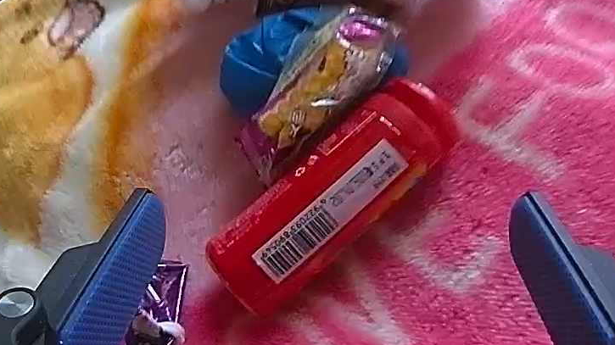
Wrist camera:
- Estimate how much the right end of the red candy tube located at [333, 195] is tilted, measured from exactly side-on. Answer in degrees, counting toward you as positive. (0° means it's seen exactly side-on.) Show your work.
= Ends: right [435, 95]; left [229, 291]
Axis, left to right (right, down, forward): [0.72, -0.68, 0.10]
Result: -6
